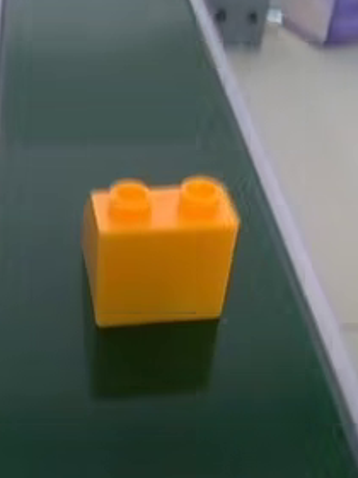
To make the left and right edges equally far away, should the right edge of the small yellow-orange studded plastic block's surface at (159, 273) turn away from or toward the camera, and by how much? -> turn it 12 deg toward the camera
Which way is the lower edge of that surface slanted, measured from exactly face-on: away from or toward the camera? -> away
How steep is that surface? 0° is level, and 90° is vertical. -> 86 deg
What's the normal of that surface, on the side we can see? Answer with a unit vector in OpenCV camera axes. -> x=0.20, y=0.53, z=-0.82
